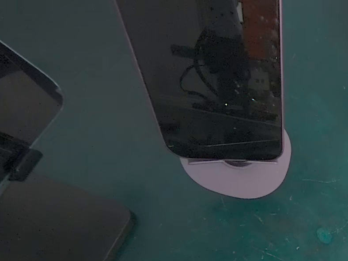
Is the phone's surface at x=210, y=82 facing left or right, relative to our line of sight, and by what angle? 5 degrees left
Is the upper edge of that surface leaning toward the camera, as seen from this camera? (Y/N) Y
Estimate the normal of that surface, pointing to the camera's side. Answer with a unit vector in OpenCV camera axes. [-0.13, 0.58, -0.81]
